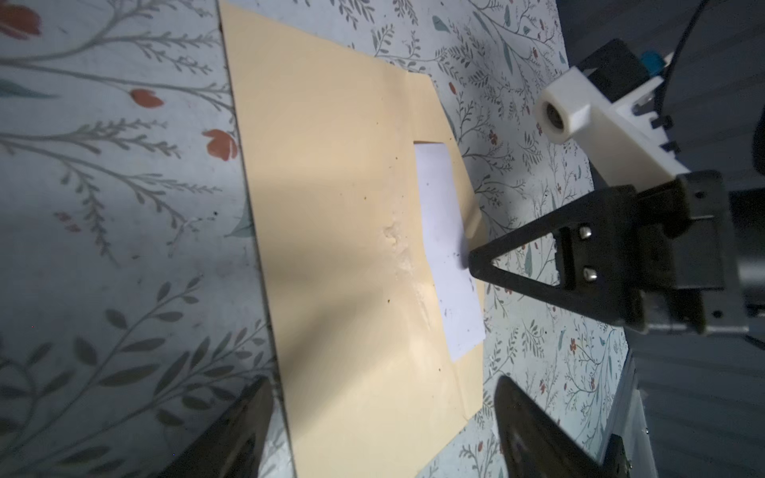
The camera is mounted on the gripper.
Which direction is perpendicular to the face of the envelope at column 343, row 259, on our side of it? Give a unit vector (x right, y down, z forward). (0.63, -0.12, -0.77)
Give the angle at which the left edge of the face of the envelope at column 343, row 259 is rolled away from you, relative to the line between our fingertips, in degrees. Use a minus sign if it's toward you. -38
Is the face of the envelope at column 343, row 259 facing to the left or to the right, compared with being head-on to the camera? to the right
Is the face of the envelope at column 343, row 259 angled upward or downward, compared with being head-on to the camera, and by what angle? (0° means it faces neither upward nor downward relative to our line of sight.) upward by 5°
